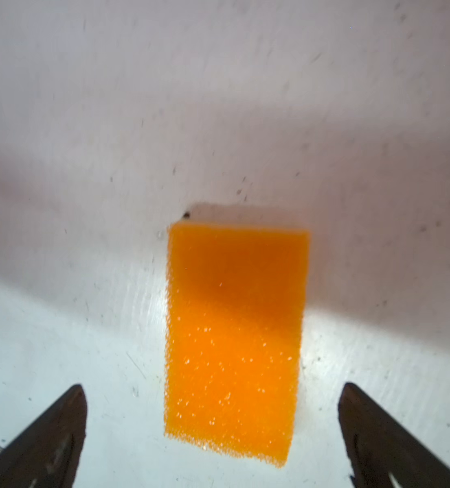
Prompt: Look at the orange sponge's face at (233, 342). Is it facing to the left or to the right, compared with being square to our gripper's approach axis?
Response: Left.

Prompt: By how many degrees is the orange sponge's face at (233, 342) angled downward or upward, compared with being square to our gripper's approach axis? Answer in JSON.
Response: {"direction": "up", "degrees": 17}

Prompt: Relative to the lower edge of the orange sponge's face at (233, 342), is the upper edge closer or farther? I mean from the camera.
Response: Closer.

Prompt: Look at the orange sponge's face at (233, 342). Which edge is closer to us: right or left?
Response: The right edge.

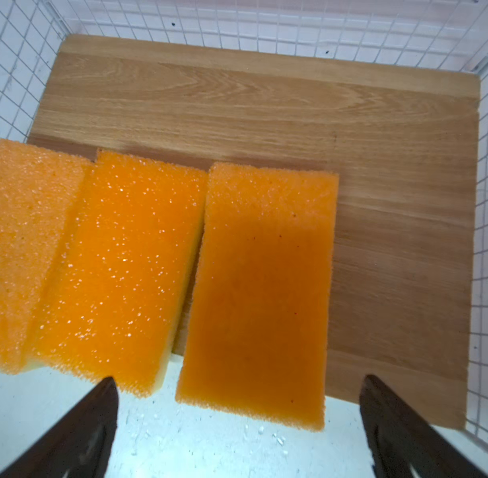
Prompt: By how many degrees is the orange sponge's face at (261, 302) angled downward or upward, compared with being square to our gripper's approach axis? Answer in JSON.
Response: {"direction": "up", "degrees": 37}

